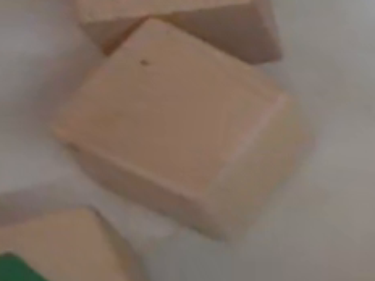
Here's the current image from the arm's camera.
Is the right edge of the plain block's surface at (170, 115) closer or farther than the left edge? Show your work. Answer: Normal (right, down, forward): [-0.21, -0.34, -0.92]
Result: Closer.
